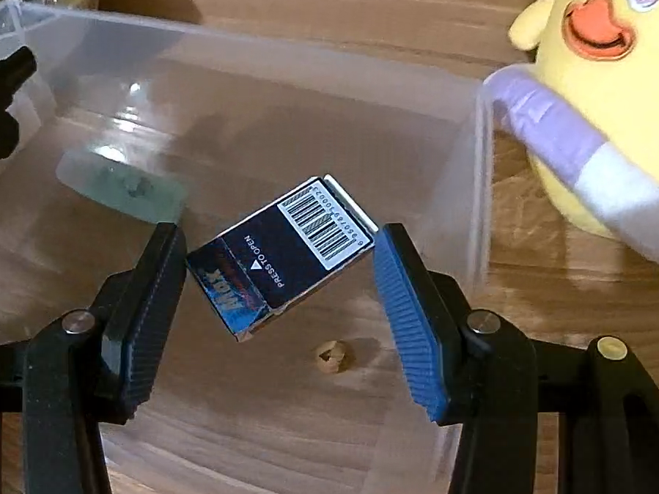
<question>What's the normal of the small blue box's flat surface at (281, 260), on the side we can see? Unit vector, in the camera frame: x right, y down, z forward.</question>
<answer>(0.08, -0.30, -0.95)</answer>
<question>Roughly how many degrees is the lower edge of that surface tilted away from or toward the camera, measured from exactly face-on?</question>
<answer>toward by 16 deg</answer>
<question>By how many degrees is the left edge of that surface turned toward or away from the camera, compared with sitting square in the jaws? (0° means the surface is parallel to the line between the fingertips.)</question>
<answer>away by 2 deg</answer>
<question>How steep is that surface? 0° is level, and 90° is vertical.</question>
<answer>12 deg</answer>
